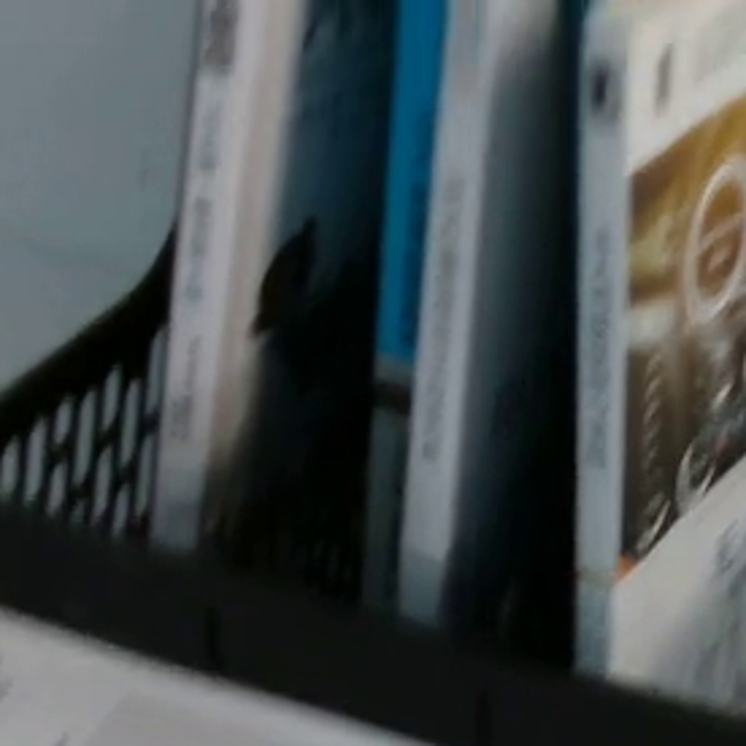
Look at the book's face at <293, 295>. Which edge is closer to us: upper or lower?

the upper edge

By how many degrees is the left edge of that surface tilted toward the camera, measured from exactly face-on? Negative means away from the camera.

57

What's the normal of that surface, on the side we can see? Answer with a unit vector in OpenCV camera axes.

[0.82, 0.31, -0.48]

